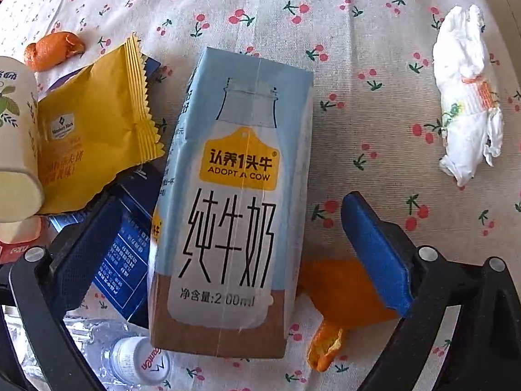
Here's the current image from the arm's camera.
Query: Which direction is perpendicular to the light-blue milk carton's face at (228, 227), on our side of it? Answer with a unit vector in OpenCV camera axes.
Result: x=0.19, y=-0.14, z=-0.97
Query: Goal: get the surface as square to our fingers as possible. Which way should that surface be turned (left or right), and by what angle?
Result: turn it left by 7 degrees
